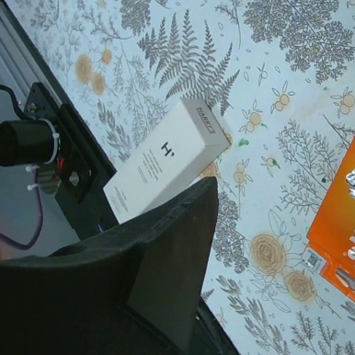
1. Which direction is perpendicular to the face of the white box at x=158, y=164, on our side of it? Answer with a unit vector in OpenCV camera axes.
(-0.74, 0.14, -0.66)
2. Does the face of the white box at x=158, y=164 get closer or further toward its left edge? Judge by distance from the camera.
Further.
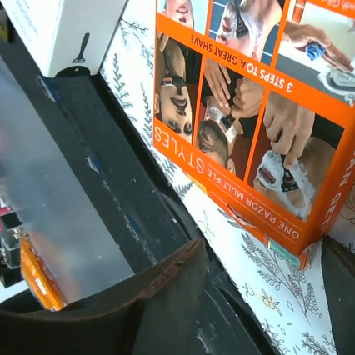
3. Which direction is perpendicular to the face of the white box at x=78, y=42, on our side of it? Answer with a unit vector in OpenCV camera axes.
(0.46, 0.87, -0.18)
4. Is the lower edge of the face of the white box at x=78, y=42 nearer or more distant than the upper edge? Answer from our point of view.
More distant.
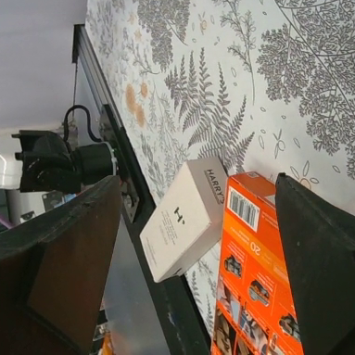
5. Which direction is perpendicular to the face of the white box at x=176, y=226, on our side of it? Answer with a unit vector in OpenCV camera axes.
(-0.89, 0.18, -0.43)
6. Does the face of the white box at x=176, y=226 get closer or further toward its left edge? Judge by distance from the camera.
Further.
